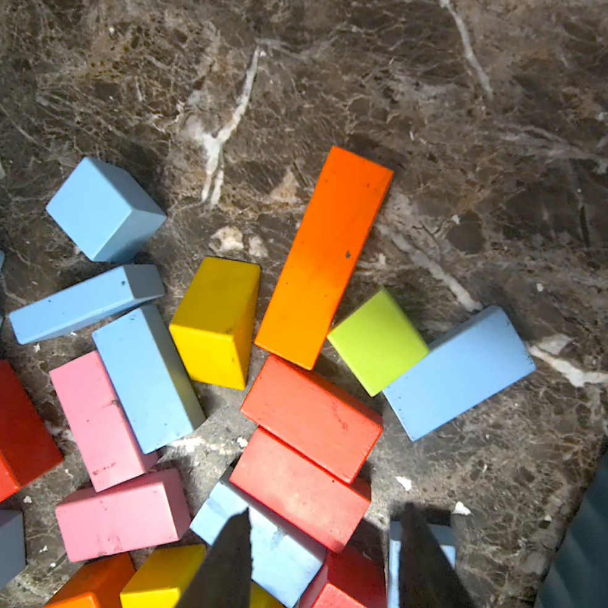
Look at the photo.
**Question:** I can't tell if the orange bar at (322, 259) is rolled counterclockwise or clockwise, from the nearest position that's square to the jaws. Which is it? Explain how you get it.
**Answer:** Ends: upper (363, 157); lower (282, 357)
Axis, lower to upper (right, down, forward): (0.40, -0.91, -0.14)
Fingers: (0.04, -0.46, 0.89)
Result: clockwise

